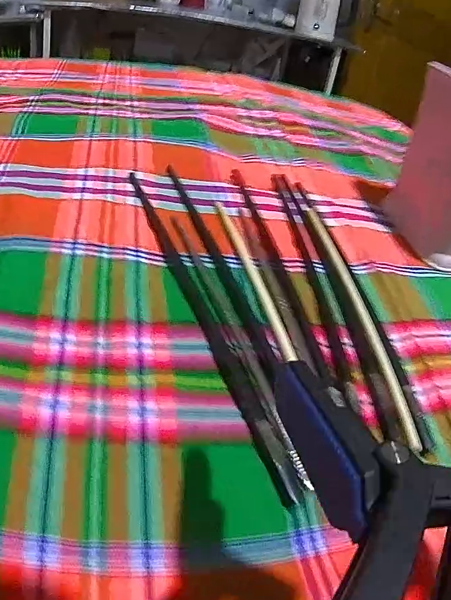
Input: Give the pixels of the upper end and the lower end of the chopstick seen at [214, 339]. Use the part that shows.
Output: [129, 173] and [293, 504]
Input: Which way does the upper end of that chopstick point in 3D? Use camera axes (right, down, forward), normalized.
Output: [-0.42, -0.73, 0.55]
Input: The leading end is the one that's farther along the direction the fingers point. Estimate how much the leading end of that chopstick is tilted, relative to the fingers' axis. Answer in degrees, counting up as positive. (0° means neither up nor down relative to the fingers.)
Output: 27
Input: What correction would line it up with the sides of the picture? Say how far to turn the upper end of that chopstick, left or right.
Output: Turn it right by 26°.
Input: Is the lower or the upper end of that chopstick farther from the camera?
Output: Upper.
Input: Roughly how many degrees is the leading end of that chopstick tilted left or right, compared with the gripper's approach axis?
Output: Left by 17°.
